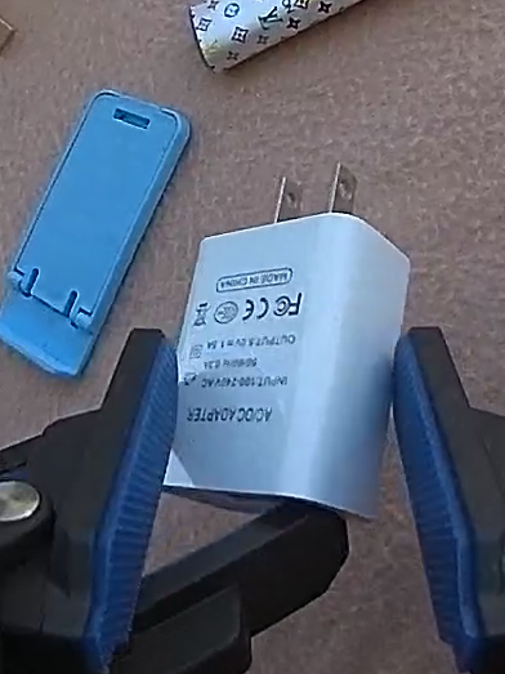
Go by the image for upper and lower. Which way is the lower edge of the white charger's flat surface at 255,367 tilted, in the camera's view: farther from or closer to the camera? closer to the camera
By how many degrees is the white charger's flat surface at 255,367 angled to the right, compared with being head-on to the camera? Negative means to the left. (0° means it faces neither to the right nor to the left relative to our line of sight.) -42
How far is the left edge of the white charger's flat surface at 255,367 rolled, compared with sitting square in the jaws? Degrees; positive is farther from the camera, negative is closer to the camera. 38
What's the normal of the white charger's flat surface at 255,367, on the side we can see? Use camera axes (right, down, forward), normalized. x=-0.64, y=-0.37, z=-0.68
